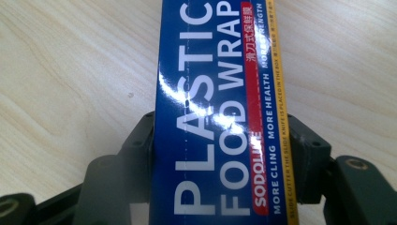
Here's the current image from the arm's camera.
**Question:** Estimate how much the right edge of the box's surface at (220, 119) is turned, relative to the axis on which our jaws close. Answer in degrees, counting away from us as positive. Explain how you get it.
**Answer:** Normal (right, down, forward): (-0.04, -0.26, -0.96)
Line between the fingertips: (1.00, 0.01, 0.01)
Result: -3

